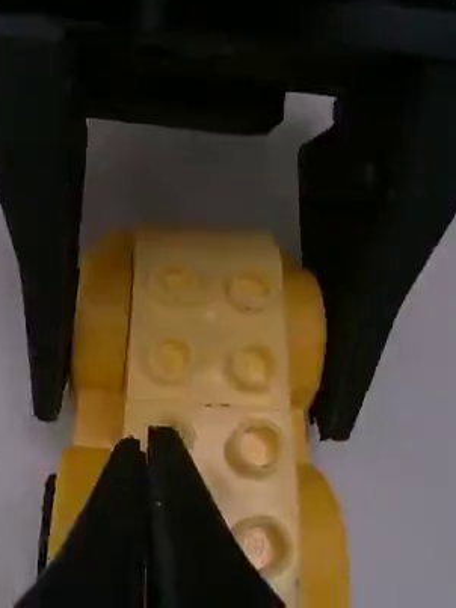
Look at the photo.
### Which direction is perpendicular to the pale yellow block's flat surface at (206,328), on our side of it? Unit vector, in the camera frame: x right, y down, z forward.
x=0.20, y=-0.39, z=-0.90

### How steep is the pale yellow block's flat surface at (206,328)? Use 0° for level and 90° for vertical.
2 deg

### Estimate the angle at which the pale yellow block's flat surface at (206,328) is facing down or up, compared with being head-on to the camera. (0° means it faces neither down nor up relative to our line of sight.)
up by 21 deg

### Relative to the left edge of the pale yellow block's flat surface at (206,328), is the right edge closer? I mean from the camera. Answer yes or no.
no

